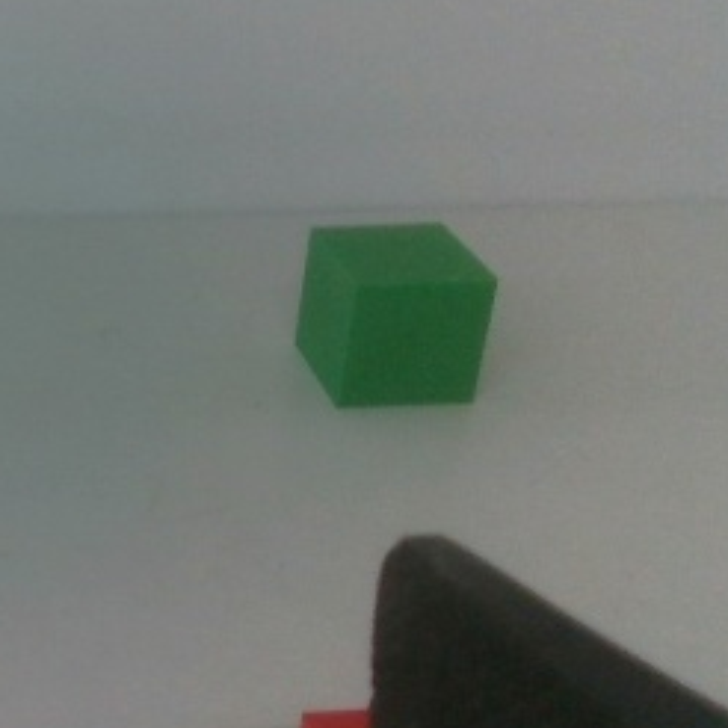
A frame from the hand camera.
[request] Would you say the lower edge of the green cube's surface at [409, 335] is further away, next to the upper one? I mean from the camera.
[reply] Yep.
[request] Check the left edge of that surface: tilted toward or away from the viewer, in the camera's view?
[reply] Toward the viewer.
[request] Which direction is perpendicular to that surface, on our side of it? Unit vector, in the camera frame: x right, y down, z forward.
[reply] x=0.30, y=0.52, z=-0.80
